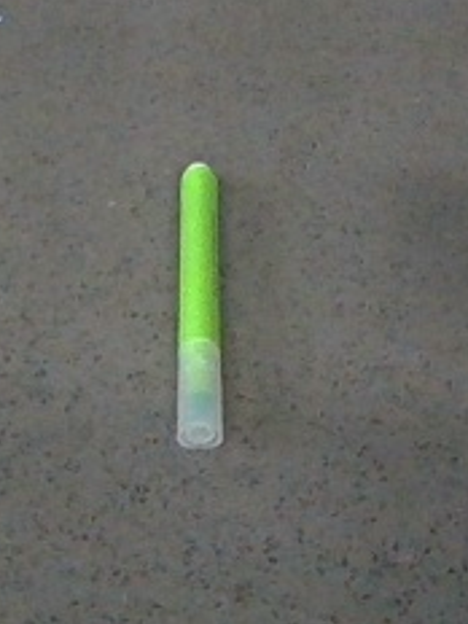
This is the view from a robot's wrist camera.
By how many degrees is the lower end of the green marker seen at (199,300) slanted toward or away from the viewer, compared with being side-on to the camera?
41° toward the viewer.
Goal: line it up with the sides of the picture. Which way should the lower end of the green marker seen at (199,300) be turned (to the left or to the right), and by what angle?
0°.
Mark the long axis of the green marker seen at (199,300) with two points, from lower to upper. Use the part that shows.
(200,448) and (199,162)
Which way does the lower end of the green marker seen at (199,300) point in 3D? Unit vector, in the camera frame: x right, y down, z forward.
[0.03, 0.77, -0.64]
